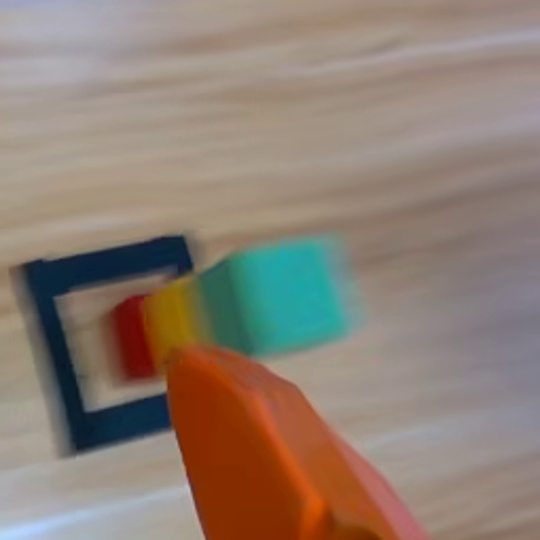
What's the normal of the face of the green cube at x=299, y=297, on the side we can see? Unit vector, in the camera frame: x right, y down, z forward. (0.51, -0.23, -0.83)
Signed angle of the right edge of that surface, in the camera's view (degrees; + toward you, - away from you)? -33
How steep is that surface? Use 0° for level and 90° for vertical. 4 degrees
